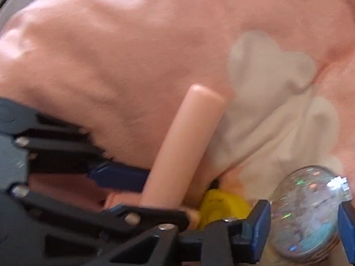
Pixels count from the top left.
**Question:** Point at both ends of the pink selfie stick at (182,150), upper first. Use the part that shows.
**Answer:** (211,90) and (157,212)

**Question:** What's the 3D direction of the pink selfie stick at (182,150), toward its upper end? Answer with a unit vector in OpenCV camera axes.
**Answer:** [0.43, -0.90, -0.03]

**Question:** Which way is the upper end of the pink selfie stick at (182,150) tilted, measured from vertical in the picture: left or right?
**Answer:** right

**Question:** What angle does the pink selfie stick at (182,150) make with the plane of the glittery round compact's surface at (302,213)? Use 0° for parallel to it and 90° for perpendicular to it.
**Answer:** 5 degrees

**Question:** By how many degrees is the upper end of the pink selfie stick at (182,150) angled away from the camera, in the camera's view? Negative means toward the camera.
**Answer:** -5

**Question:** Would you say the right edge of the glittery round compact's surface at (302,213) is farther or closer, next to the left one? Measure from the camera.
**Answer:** closer

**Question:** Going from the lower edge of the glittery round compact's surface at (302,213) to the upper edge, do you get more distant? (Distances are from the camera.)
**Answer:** yes

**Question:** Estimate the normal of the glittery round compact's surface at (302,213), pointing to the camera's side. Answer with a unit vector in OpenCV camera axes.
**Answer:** [-0.80, -0.46, -0.38]

